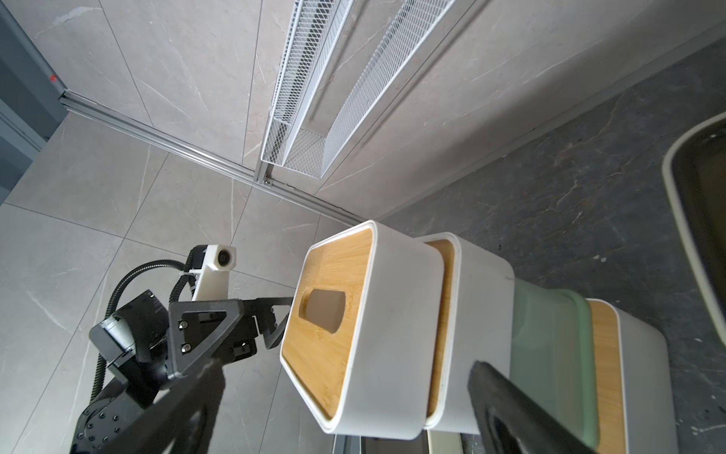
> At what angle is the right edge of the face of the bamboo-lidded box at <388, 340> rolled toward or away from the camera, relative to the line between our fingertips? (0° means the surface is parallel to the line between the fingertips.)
Away by 23°
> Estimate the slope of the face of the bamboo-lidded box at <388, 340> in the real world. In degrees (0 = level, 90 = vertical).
89°
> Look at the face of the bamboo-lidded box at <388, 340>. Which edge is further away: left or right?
Right
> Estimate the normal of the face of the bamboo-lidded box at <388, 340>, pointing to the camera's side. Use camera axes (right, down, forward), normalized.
x=0.43, y=-0.18, z=-0.88
